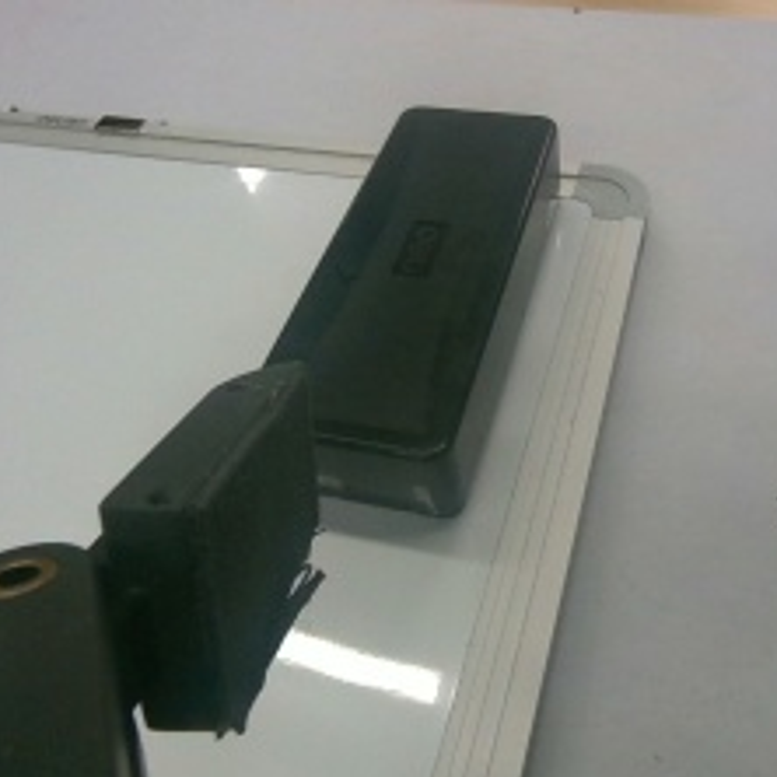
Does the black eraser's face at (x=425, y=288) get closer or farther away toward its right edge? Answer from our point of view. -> Closer
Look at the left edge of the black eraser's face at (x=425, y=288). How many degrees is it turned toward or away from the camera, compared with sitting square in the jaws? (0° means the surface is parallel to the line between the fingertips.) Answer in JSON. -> {"direction": "away", "degrees": 4}
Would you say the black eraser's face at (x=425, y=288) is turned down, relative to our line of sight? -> No
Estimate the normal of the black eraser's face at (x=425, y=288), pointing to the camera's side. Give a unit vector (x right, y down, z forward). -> (-0.18, -0.61, -0.77)
